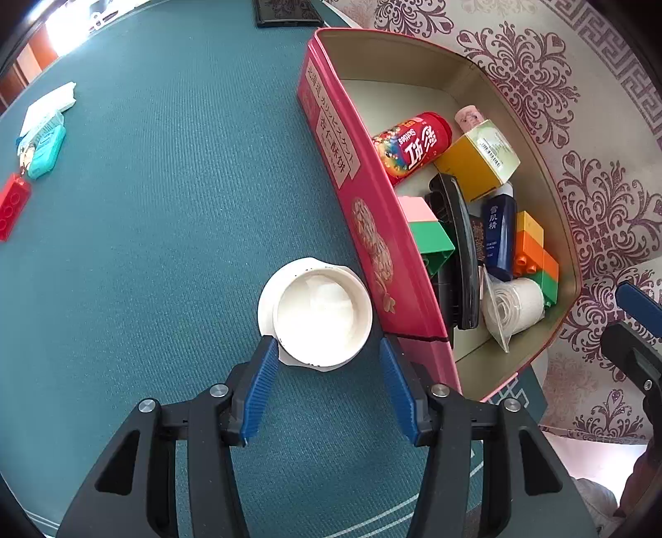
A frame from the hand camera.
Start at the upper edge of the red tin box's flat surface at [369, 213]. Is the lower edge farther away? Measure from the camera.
yes
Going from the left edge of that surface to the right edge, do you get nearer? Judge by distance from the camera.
yes
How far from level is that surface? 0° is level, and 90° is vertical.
89 degrees
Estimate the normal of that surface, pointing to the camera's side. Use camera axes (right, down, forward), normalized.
(-0.93, 0.28, -0.23)
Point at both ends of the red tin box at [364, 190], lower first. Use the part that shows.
[416, 351] and [294, 39]
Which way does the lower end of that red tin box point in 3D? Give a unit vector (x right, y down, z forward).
(0.31, 0.95, -0.06)
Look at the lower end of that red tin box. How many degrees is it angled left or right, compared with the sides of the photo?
21 degrees right
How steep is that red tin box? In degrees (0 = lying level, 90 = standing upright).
2 degrees
